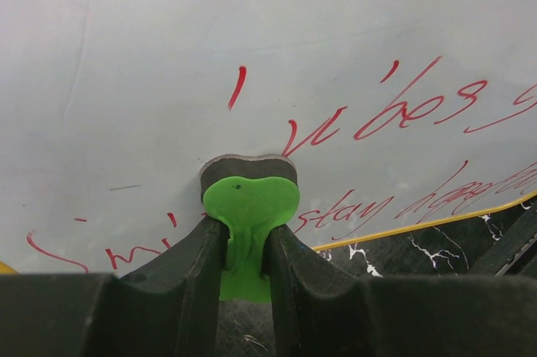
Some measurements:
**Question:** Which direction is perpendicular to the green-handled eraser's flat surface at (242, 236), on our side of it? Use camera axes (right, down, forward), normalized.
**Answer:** (0.09, 0.54, -0.83)

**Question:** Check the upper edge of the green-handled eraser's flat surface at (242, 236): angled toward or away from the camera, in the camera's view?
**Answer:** toward the camera

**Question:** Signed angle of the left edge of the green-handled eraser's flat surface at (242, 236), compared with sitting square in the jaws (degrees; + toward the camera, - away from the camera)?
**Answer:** 2

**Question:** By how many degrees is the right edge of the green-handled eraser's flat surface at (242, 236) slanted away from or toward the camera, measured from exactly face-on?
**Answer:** away from the camera by 2°

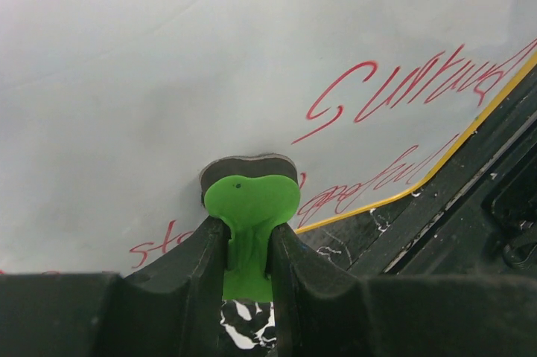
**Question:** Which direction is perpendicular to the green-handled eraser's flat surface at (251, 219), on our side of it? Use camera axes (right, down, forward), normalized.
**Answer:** (0.09, 0.42, -0.90)

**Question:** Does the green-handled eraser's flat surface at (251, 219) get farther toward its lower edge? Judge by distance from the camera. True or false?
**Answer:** true

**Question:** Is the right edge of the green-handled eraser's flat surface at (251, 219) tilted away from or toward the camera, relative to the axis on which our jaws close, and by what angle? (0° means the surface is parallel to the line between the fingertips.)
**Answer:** away from the camera by 2°

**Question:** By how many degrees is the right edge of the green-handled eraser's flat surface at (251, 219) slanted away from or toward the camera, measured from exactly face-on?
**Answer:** away from the camera by 3°

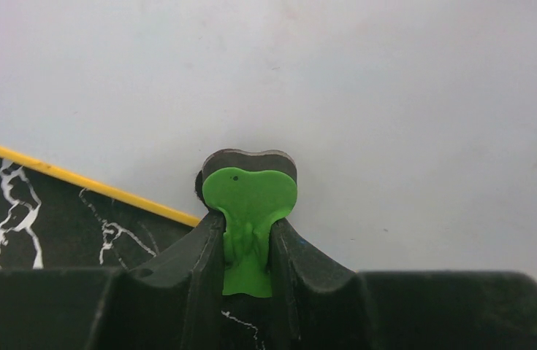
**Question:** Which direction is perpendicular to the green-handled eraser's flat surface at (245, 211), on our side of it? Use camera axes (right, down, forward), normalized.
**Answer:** (0.09, 0.32, -0.94)

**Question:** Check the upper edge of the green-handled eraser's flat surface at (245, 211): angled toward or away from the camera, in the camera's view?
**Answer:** toward the camera

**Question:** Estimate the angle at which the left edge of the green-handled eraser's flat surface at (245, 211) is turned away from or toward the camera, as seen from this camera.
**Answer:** toward the camera by 2°

